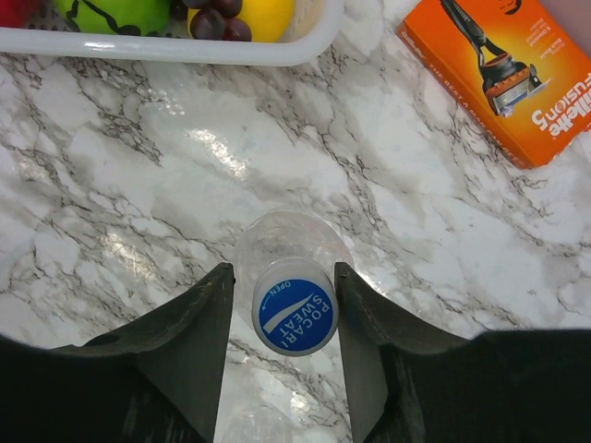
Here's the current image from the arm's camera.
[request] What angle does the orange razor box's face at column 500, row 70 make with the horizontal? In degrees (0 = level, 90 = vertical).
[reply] 3°
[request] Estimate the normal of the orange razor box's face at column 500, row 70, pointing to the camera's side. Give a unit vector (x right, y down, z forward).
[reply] x=0.00, y=0.08, z=-1.00
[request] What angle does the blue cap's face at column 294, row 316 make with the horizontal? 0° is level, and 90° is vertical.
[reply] 2°
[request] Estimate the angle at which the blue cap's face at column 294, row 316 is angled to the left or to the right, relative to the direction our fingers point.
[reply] 4° right
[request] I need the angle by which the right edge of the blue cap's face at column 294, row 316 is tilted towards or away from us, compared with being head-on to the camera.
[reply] 2° away
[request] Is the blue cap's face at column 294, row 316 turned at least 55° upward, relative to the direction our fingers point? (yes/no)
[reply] No
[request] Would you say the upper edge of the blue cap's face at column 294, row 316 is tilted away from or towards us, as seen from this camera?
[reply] Towards
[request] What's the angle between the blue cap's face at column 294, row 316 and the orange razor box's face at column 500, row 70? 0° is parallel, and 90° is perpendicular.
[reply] 2°
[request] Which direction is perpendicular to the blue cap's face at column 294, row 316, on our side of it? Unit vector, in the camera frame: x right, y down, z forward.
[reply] x=0.04, y=0.07, z=-1.00
